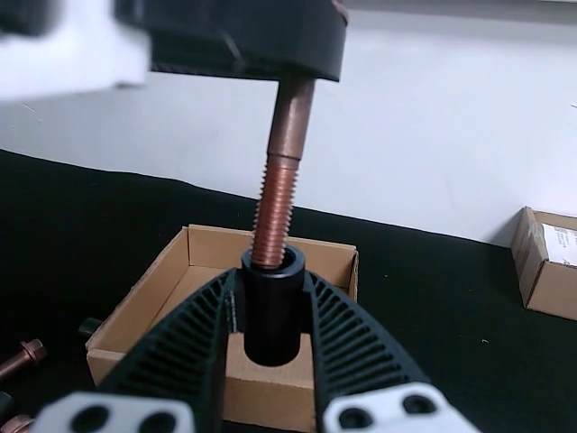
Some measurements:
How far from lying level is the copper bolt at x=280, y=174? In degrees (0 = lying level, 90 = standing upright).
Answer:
73 degrees.
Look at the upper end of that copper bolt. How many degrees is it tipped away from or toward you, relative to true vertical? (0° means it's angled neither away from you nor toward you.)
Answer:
Away by 15 degrees.
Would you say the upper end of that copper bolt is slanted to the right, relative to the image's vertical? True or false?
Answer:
True.
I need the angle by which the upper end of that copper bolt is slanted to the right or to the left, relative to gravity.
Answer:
Right by 7 degrees.
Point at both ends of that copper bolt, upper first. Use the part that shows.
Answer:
x=296, y=76 and x=265, y=268
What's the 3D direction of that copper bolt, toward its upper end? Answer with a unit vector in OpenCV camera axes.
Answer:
(0.17, -0.97, -0.18)
